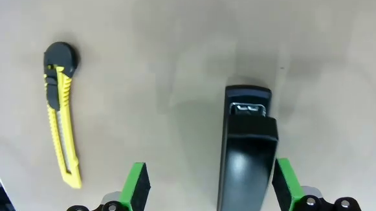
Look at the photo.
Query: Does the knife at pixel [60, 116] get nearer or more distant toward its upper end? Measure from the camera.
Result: Nearer
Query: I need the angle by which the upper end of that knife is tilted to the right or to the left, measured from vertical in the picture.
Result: To the left by 7°
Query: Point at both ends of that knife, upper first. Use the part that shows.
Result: [56, 42] and [73, 189]
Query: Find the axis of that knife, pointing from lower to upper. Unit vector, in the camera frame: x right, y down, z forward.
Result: [0.15, -0.89, -0.42]
